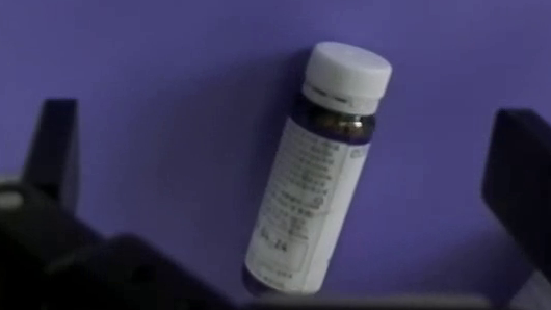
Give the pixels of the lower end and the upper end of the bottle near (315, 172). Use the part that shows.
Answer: (273, 302) and (356, 47)
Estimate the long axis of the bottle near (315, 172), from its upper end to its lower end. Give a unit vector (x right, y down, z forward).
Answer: (-0.28, 0.89, 0.36)
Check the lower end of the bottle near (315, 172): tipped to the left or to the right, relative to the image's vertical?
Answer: Left.
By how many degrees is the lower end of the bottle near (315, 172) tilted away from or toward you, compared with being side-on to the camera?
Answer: 22 degrees away.
